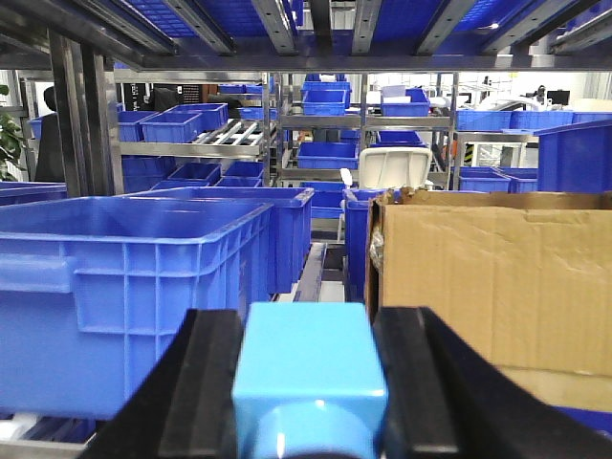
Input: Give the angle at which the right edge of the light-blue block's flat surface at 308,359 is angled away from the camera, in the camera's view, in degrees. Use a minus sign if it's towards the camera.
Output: 2
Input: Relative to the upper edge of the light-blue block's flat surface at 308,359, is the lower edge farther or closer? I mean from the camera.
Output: Closer.
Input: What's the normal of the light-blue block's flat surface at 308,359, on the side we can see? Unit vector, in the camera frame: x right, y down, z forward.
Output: [0.02, -0.93, -0.36]
